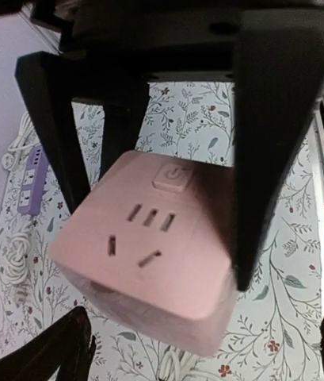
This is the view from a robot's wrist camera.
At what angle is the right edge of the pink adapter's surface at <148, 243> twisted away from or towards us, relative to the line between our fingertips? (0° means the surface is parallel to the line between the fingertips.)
Towards by 3 degrees
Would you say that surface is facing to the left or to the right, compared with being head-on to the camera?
Left
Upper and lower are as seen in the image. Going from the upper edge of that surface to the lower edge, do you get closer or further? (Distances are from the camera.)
Closer
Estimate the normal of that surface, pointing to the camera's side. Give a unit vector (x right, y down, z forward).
x=-0.17, y=-0.60, z=-0.78
